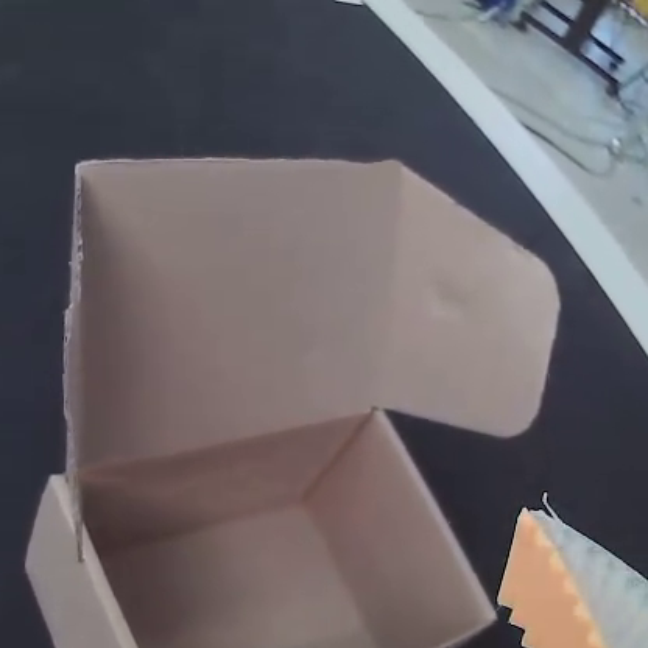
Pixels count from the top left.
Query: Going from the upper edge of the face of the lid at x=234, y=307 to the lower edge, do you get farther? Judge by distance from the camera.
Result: yes
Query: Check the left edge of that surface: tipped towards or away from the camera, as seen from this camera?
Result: towards the camera
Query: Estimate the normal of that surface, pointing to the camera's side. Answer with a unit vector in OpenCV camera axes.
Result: x=0.58, y=0.36, z=-0.74
